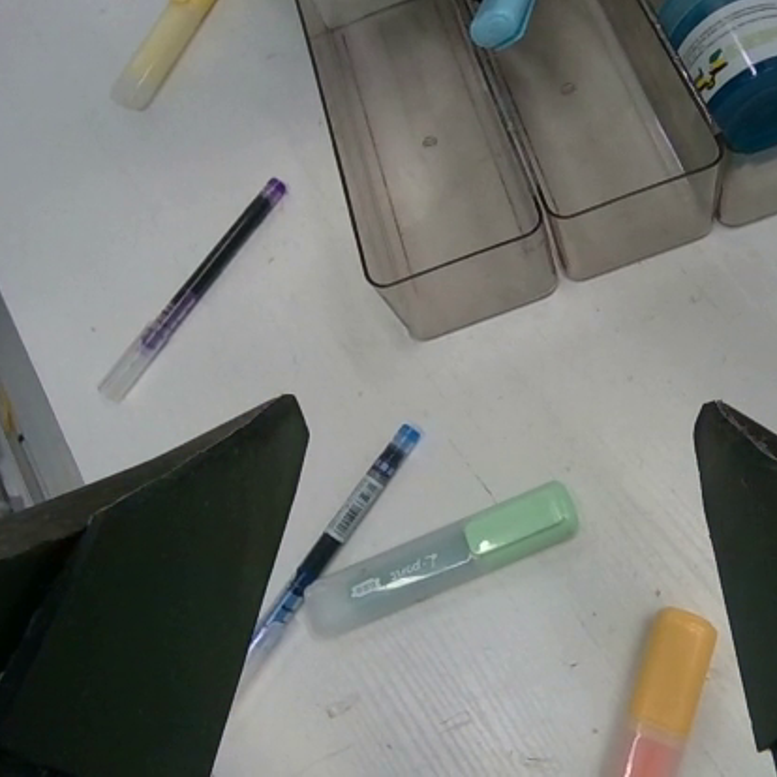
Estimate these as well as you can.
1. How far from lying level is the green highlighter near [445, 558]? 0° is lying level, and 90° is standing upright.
2°.
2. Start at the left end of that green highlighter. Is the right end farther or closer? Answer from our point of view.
Closer.
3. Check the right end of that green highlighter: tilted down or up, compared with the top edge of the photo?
Up.
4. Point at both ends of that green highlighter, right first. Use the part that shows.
[574, 505] and [307, 614]
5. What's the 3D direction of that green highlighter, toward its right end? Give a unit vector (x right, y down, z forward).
(0.90, -0.38, -0.22)
